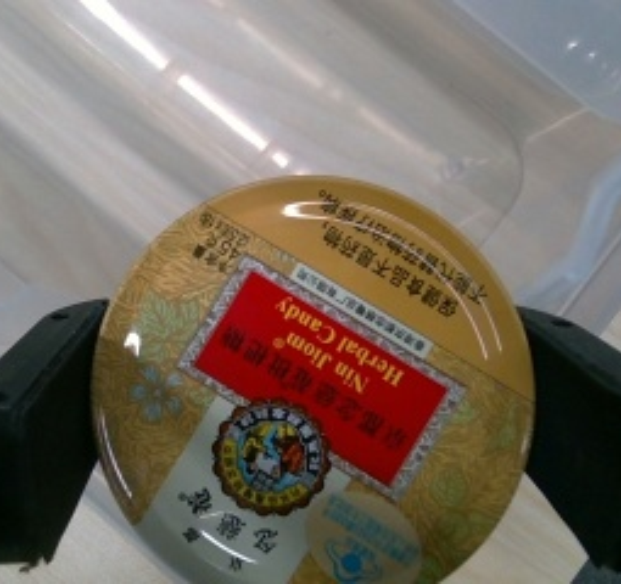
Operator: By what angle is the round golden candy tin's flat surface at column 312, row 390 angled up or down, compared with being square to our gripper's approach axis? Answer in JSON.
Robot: {"direction": "up", "degrees": 21}
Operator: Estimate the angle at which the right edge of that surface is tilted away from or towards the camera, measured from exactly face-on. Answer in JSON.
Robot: {"direction": "away", "degrees": 5}
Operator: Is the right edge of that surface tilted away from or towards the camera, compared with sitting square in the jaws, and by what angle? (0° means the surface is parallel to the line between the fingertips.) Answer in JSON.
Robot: {"direction": "towards", "degrees": 3}
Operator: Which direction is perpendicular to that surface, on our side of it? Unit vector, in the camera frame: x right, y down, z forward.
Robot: (0.07, -0.05, -1.00)
